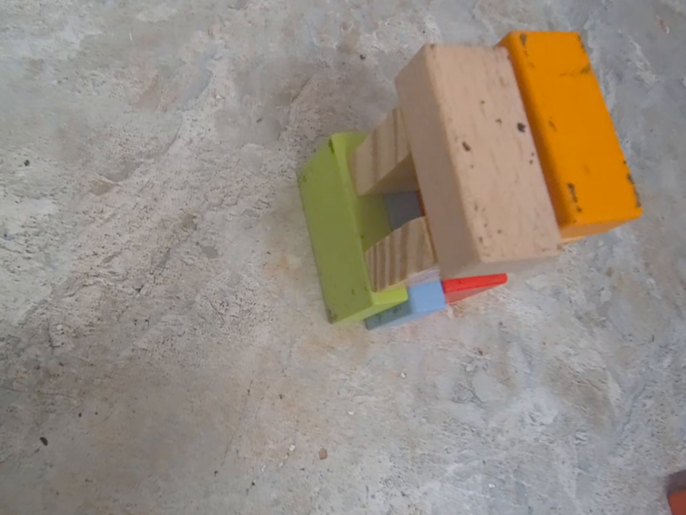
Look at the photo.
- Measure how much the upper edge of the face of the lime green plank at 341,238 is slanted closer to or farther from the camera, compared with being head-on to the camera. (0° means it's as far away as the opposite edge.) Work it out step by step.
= Normal (right, down, forward): (-0.82, 0.08, -0.56)
Result: 7 deg closer to the camera
